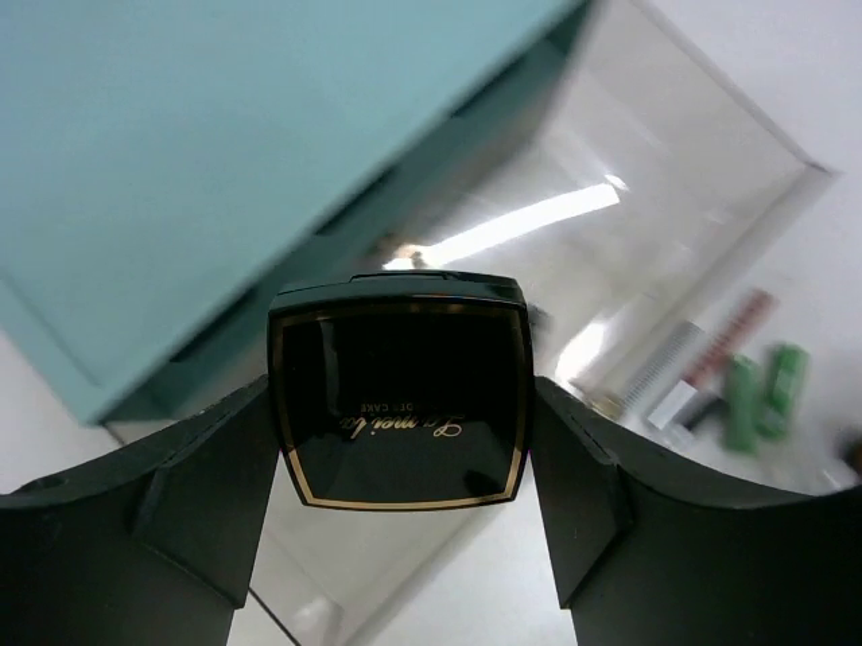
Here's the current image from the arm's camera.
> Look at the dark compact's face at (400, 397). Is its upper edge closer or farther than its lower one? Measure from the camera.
Closer.
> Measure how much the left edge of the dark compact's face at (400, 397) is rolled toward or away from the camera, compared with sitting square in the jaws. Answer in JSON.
{"direction": "toward", "degrees": 1}
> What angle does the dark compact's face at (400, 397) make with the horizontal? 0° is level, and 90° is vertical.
28 degrees.
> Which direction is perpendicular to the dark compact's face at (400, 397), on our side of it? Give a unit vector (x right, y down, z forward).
[0.01, 0.32, -0.95]
